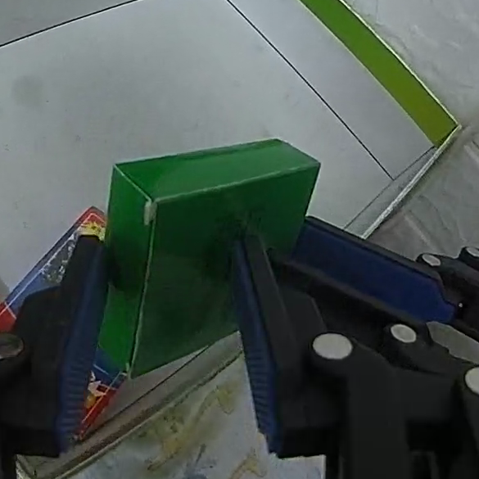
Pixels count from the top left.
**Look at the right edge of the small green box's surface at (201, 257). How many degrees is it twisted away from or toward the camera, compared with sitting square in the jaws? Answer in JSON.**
{"direction": "away", "degrees": 35}

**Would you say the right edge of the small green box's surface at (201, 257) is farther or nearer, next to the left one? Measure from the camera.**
farther

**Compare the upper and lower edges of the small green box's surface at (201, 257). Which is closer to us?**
the upper edge

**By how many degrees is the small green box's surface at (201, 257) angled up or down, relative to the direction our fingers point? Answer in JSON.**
{"direction": "down", "degrees": 7}

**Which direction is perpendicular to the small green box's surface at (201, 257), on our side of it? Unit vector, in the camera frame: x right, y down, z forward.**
(0.67, 0.46, -0.58)

